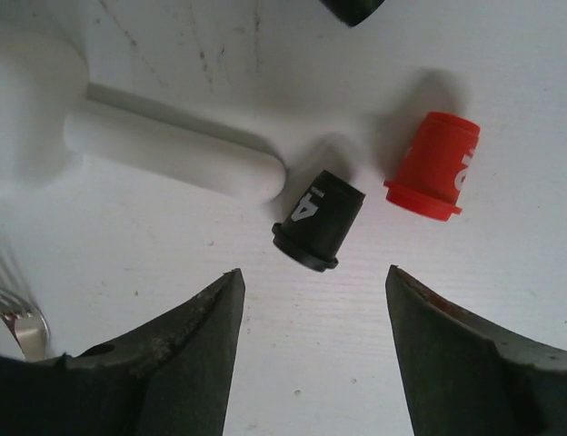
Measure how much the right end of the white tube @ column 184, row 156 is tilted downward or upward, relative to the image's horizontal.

down by 17 degrees

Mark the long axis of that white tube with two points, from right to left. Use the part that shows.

column 282, row 187 and column 65, row 120

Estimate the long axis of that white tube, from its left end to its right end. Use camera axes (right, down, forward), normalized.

x=0.95, y=0.29, z=0.10

